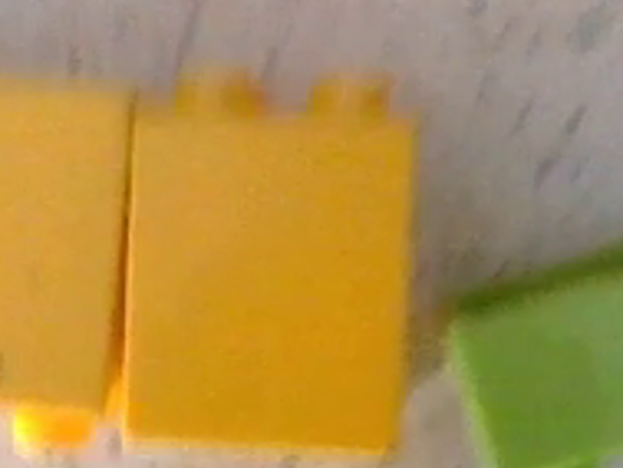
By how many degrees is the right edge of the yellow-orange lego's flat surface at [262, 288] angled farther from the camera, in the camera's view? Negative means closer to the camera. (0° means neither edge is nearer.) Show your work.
Normal (right, down, forward): [-0.04, 0.02, -1.00]
Result: -4
